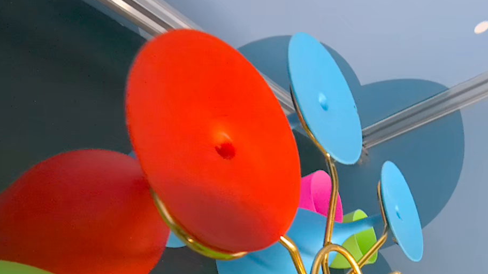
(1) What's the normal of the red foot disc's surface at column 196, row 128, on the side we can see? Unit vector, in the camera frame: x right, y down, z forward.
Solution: (0.64, -0.37, -0.67)
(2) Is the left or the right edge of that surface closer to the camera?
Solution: Left.
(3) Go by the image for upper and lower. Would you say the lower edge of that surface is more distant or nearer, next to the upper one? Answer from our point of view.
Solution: Nearer.
